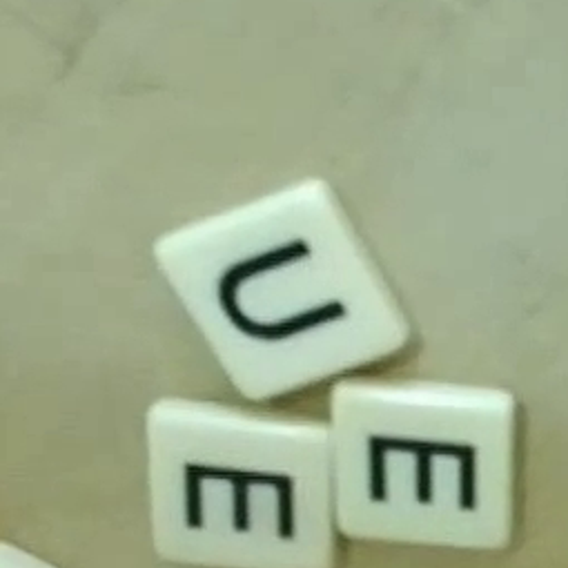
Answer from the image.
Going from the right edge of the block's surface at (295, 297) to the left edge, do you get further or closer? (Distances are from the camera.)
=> further
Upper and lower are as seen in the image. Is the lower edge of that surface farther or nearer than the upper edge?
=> farther
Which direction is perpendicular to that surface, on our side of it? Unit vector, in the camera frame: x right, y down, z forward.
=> (-0.26, 0.33, -0.91)
